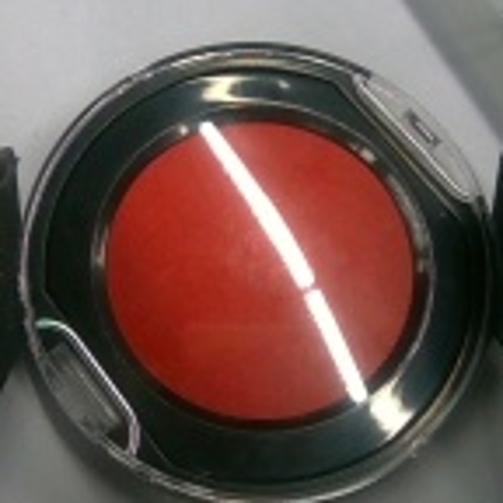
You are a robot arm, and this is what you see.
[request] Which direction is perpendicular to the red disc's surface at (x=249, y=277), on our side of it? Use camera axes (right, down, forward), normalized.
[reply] [0.05, -0.23, -0.97]
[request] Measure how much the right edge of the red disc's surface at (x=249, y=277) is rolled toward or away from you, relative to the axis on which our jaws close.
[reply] toward by 1°
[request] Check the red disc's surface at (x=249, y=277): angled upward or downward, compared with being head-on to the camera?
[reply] up
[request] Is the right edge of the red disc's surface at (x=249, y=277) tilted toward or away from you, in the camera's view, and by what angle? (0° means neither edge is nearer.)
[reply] away by 3°
